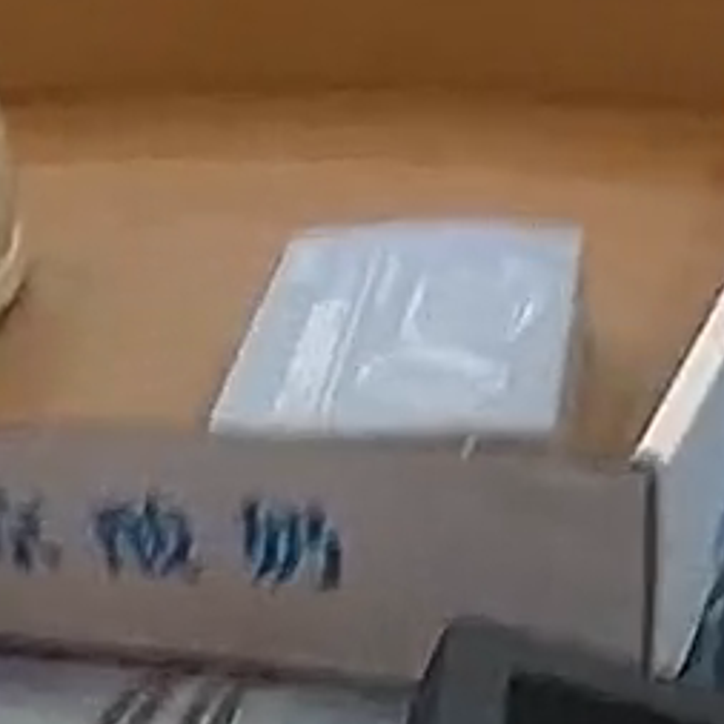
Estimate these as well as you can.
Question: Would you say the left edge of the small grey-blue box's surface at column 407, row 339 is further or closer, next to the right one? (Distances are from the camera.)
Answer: Further.

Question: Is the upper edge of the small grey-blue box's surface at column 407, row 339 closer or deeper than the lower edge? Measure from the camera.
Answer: Deeper.

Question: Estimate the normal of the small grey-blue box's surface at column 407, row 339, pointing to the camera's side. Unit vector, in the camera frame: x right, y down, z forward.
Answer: (-0.11, -0.87, -0.48)

